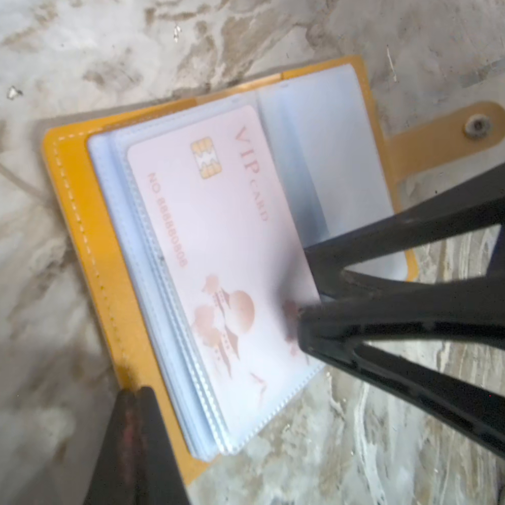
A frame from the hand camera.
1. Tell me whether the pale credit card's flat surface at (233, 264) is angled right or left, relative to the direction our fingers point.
Right.
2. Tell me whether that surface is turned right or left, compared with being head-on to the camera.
Right.
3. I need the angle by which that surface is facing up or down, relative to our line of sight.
0°.
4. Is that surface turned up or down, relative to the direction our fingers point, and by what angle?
34° up.
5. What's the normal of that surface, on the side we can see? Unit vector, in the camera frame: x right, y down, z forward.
(0.70, -0.04, -0.72)
